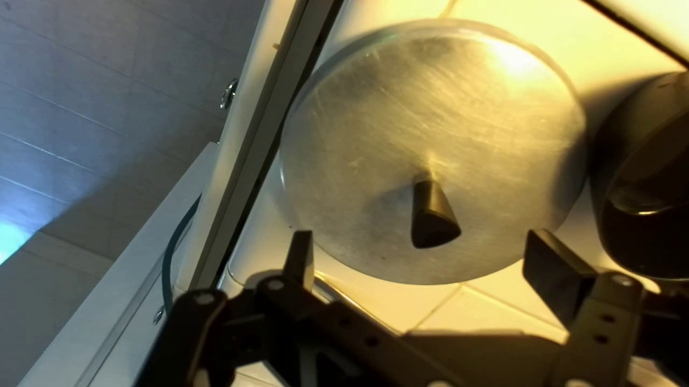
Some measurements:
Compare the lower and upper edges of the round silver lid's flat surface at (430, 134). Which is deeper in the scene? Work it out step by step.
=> Normal (right, down, forward): [-0.12, 0.57, -0.81]
Result: Lower.
